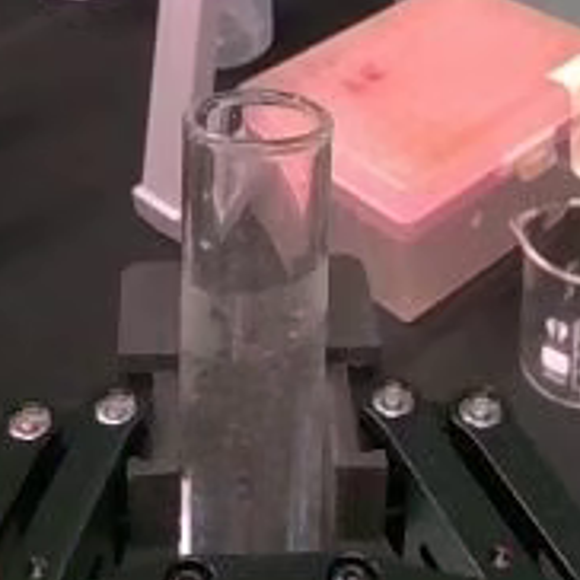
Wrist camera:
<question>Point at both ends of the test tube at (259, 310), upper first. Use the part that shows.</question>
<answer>(263, 87) and (255, 558)</answer>
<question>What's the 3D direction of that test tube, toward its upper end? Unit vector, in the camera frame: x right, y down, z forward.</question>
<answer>(0.03, -0.93, -0.36)</answer>
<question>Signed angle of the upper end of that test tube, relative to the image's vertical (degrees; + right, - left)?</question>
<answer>1</answer>
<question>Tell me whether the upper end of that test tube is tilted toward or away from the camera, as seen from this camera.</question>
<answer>toward</answer>
